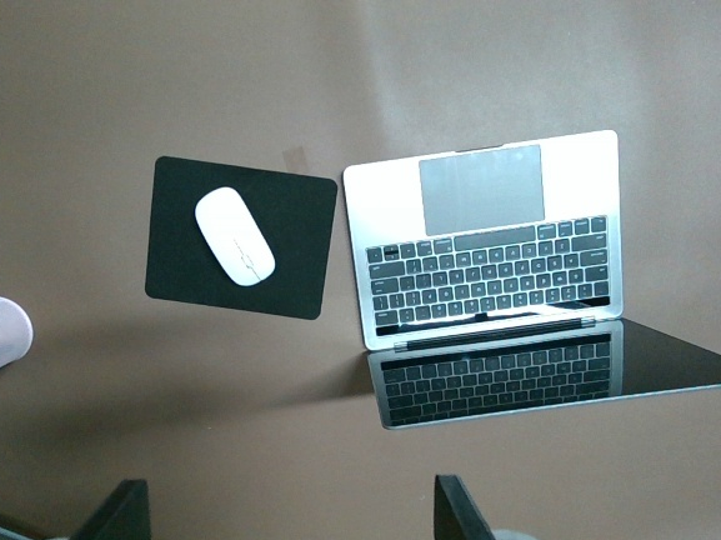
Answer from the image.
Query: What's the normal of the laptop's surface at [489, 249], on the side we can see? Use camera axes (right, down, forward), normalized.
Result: [0.07, 0.10, -0.99]
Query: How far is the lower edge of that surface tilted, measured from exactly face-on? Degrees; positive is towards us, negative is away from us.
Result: -4
